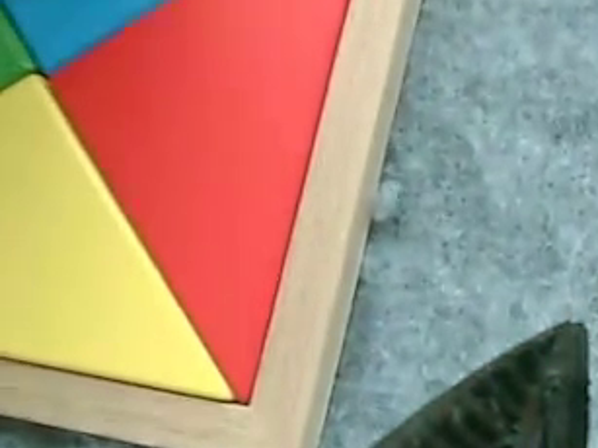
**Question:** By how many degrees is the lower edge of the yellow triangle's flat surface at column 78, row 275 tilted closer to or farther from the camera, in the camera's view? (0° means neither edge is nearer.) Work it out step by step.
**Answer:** Normal (right, down, forward): [-0.36, -0.08, -0.93]
Result: 2 degrees closer

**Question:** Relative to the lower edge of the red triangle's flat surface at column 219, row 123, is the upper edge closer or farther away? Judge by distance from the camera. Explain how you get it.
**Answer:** Normal (right, down, forward): [-0.36, -0.09, -0.93]
Result: farther away

